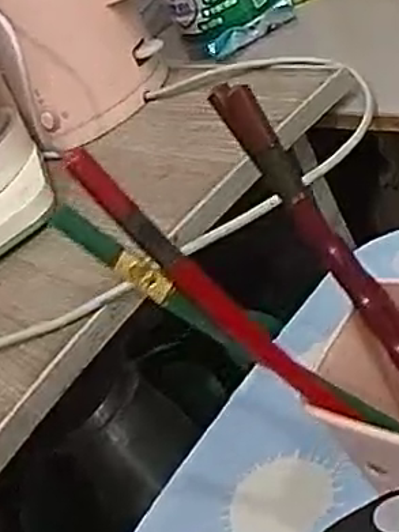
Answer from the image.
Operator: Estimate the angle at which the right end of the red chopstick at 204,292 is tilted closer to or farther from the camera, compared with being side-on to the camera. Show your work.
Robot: Ends: right 351,424; left 68,150
Axis, left to right (right, down, forward): (0.70, 0.65, 0.29)
Result: Farther by 19°.
